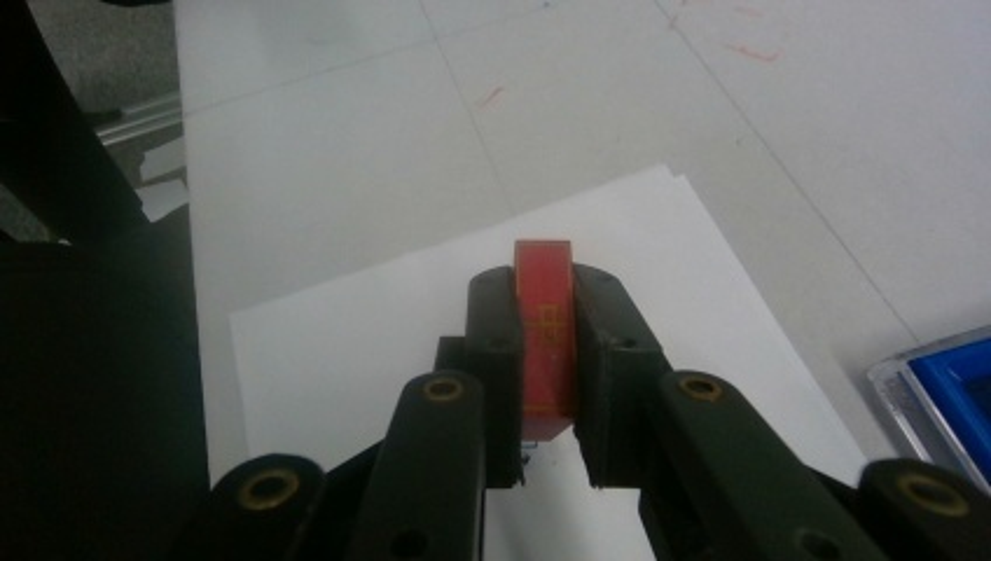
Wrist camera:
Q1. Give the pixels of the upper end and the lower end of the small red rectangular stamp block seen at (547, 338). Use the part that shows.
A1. (544, 241) and (550, 440)

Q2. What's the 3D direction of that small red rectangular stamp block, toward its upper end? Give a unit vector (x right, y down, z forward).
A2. (0.02, -0.89, 0.45)

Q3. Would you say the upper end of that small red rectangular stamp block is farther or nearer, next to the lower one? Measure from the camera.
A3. farther

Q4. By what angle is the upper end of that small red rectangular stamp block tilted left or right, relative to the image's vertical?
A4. left by 2°

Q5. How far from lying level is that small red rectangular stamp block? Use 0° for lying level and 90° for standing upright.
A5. 0°

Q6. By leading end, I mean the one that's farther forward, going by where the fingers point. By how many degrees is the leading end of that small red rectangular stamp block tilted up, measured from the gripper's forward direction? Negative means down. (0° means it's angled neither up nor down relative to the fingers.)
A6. 45

